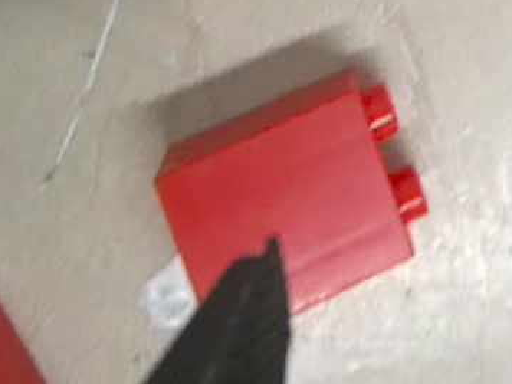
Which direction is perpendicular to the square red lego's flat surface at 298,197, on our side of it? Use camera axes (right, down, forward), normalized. x=-0.06, y=0.37, z=-0.93
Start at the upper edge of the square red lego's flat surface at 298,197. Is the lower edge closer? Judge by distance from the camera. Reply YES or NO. NO
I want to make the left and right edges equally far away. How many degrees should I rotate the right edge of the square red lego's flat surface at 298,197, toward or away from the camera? Turn it away from the camera by 1°
